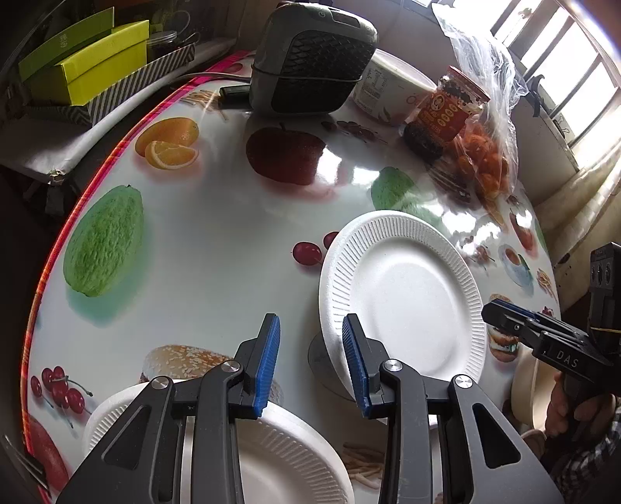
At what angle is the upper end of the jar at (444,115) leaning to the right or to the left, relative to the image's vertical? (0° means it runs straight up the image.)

to the right by 37°

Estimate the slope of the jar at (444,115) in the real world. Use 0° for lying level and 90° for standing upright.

88°

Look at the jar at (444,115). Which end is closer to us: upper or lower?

the upper end

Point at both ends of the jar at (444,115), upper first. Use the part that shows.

(471,79) and (415,153)

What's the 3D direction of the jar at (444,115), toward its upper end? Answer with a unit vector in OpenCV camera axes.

(0.27, -0.44, -0.85)

